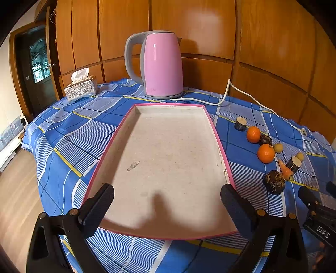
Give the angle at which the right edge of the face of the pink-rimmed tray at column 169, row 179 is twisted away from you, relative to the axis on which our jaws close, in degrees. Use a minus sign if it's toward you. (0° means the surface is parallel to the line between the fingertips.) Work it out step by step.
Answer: Normal (right, down, forward): x=-0.01, y=-0.79, z=-0.61
Line between the fingertips: x=1.00, y=0.01, z=0.02
Result: -2
